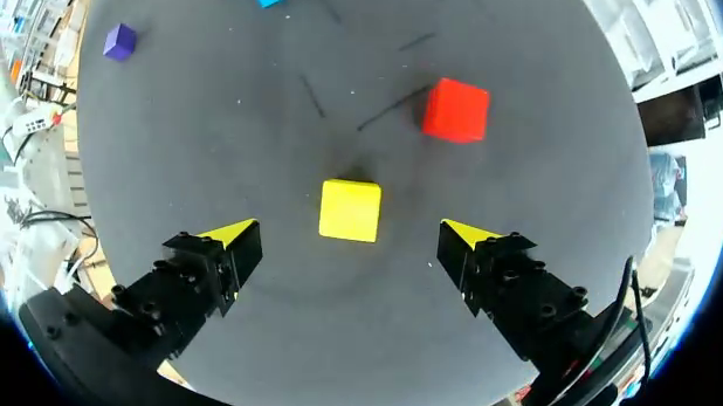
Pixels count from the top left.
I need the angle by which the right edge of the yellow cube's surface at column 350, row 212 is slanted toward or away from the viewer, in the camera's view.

3 deg toward

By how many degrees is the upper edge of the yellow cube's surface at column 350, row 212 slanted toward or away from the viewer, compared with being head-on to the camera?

11 deg toward

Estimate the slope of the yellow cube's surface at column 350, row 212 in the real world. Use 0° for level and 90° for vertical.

1 deg

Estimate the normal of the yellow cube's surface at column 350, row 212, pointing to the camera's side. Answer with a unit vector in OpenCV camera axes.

(0.00, 0.16, -0.99)

